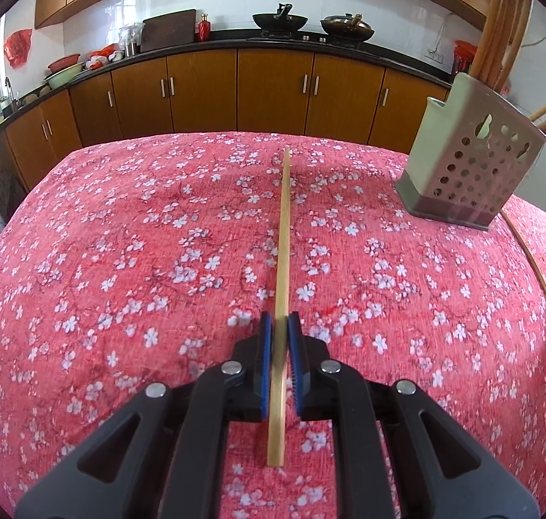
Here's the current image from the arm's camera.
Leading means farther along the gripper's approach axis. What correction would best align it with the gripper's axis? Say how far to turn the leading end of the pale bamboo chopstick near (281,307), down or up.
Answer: Turn it 36° down
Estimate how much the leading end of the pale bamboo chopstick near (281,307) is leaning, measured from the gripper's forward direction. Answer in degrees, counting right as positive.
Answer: 3
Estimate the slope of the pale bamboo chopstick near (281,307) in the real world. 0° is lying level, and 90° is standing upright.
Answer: 0°
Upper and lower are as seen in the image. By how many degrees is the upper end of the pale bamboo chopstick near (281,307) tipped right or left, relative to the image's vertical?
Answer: 2° right
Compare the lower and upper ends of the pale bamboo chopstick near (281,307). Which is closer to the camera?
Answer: The lower end
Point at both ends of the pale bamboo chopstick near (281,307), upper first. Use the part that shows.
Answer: (287,146) and (274,466)
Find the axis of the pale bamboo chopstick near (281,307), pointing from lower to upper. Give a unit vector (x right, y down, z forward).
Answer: [0.06, -0.77, 0.63]
